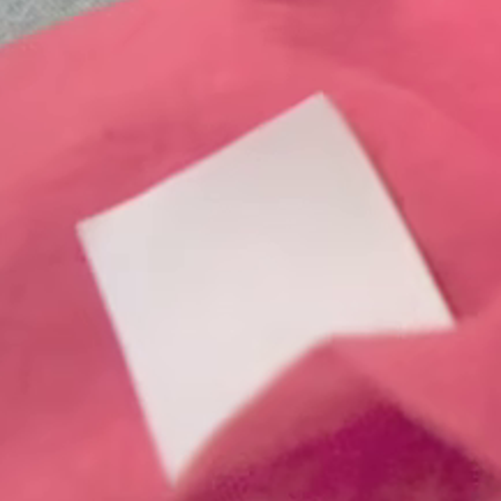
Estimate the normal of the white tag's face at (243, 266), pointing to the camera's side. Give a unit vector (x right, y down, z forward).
[-0.46, -0.45, -0.76]

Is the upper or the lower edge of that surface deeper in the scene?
The upper edge.

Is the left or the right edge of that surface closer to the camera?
The right edge.

